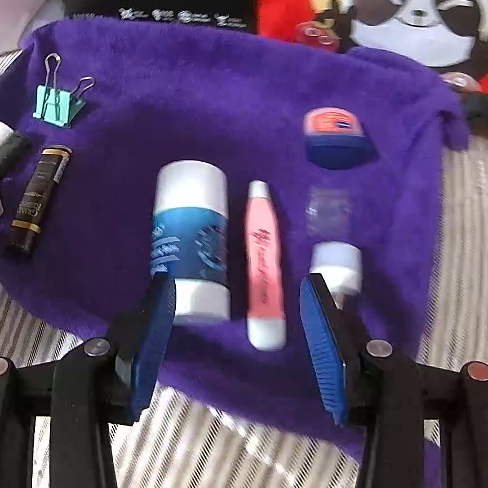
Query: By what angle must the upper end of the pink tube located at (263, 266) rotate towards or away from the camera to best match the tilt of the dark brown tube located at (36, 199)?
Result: turn it 1° away from the camera
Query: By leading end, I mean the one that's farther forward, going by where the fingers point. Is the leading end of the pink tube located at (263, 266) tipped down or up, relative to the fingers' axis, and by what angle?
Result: 46° up
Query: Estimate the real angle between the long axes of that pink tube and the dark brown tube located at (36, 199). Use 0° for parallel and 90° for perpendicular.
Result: 7°
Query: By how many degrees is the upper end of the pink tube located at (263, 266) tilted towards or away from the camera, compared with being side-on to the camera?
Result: 19° away
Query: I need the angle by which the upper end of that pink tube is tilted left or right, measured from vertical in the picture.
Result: 2° left
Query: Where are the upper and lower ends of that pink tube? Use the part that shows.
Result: (259, 180) and (266, 351)
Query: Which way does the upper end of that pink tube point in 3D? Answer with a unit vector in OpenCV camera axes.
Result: [-0.02, -0.93, 0.36]
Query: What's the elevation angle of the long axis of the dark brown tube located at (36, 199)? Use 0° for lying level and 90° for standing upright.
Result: 0°
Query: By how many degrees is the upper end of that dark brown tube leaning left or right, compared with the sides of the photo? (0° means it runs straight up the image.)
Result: 21° right
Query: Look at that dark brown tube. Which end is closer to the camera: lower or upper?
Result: lower
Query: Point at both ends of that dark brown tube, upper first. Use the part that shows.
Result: (60, 144) and (16, 256)
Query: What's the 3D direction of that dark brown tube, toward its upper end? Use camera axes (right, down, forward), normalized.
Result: [0.11, -0.92, 0.37]
